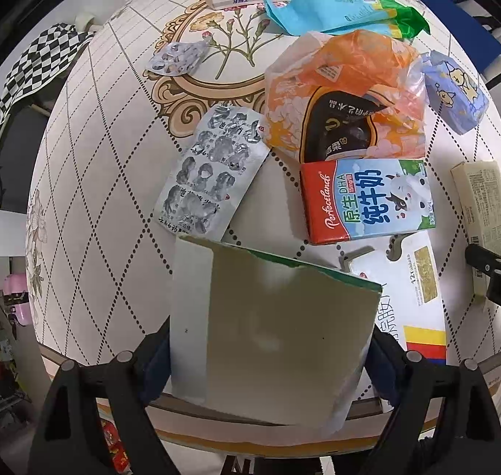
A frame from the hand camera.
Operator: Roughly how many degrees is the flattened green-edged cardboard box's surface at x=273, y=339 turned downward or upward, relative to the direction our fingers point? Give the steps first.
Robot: Normal (right, down, forward): (-0.11, -0.06, -0.99)
Fingers: (0.07, -0.22, 0.97)
Result: upward by 16°
